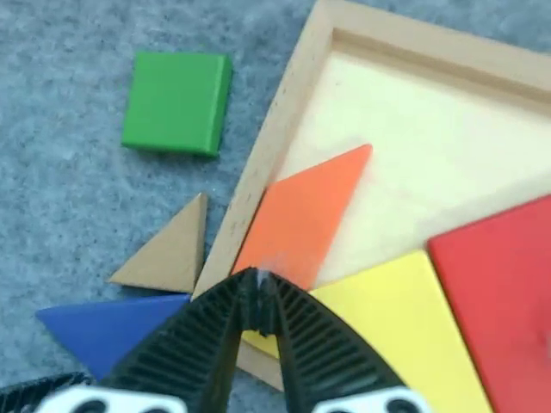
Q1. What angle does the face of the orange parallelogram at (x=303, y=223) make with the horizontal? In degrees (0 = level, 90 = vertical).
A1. 1 degree

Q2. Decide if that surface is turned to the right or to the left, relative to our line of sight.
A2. Left

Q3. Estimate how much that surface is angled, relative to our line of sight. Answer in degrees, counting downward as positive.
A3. -1

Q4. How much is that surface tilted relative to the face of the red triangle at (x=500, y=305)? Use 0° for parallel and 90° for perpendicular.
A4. 1 degree

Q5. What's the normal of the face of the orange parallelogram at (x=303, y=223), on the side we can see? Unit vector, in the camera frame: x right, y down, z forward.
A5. x=-0.26, y=-0.05, z=-0.96

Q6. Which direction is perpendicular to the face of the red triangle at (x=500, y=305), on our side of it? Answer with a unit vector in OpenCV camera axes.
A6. x=-0.26, y=-0.03, z=-0.97

